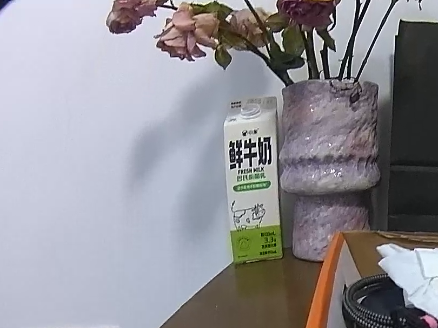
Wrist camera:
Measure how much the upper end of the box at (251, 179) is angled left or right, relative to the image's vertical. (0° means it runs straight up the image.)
2 degrees left.

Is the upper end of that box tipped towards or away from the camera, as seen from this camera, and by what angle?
3 degrees towards.

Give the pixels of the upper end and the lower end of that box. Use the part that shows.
(251, 98) and (257, 261)

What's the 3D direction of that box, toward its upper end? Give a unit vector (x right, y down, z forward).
[-0.09, -1.00, 0.00]

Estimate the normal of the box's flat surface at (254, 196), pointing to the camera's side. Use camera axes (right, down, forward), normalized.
[-0.21, 0.02, -0.98]

